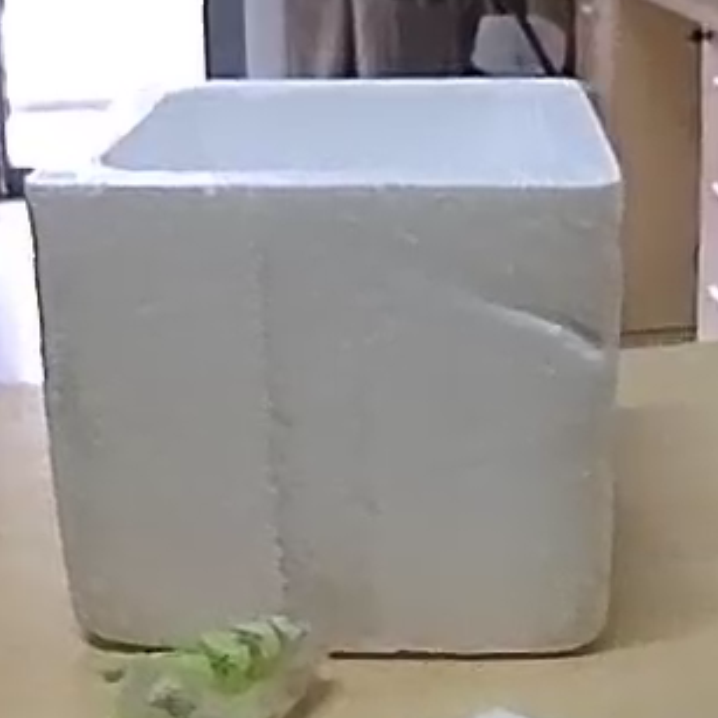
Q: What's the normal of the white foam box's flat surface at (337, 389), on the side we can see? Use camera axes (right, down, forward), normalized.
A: (-0.07, 0.36, -0.93)
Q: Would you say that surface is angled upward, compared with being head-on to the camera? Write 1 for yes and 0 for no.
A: 0
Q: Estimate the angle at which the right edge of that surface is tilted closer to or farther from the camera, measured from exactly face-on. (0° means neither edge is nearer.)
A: 5° closer to the camera
